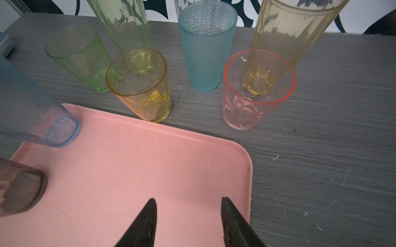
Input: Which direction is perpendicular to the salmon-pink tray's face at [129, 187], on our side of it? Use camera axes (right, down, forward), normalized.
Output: [-0.02, -0.45, -0.89]
